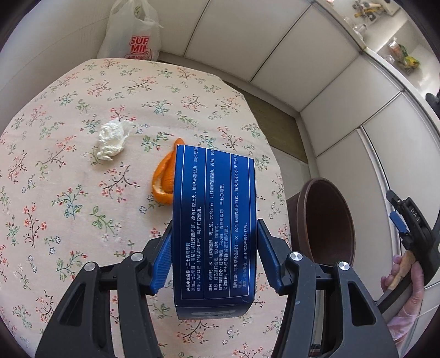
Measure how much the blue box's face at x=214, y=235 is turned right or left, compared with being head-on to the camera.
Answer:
13 degrees right
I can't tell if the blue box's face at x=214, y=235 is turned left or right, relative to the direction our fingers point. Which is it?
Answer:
right
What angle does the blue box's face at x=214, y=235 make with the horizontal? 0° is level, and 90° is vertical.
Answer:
14 degrees
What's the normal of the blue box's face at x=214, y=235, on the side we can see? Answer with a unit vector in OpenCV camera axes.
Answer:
(0.25, -0.29, -0.92)
